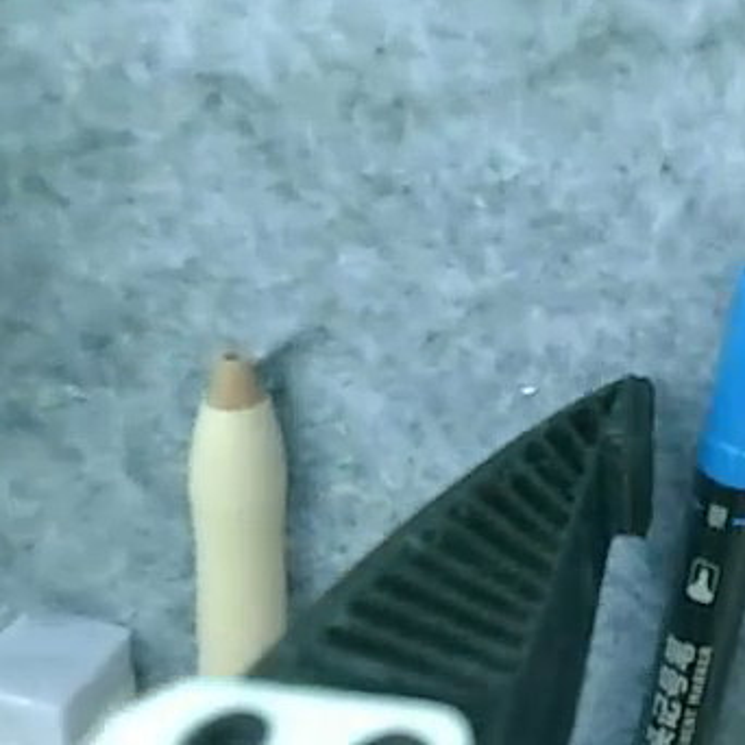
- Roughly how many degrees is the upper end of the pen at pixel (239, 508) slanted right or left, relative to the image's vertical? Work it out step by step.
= Ends: upper (236, 353); lower (242, 673)
Result: 1° left.
